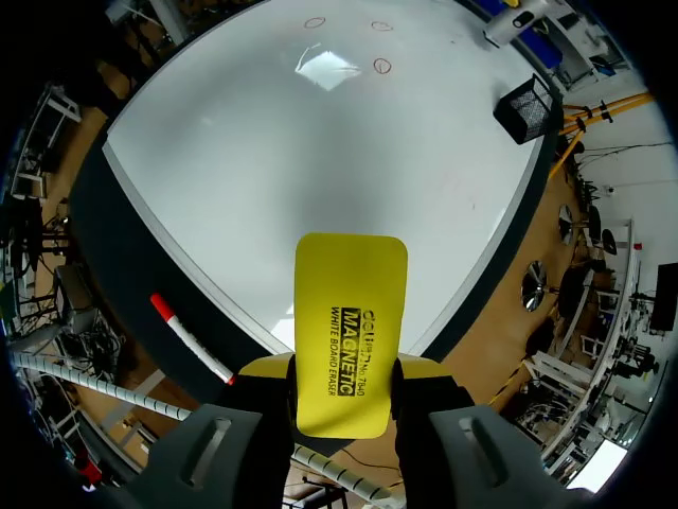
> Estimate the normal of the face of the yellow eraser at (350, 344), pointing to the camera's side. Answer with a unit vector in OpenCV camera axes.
(0.00, -0.07, -1.00)
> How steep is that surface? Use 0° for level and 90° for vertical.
9°.
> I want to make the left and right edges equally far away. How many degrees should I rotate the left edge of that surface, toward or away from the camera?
Turn it away from the camera by 3°.
